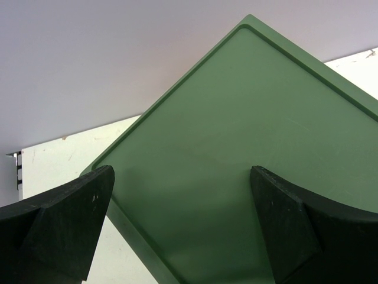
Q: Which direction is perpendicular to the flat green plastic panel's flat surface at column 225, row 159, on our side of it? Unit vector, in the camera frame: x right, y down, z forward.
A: x=-0.19, y=-0.22, z=-0.96
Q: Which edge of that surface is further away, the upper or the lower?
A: the upper edge
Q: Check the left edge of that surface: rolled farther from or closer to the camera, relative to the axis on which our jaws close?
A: farther from the camera
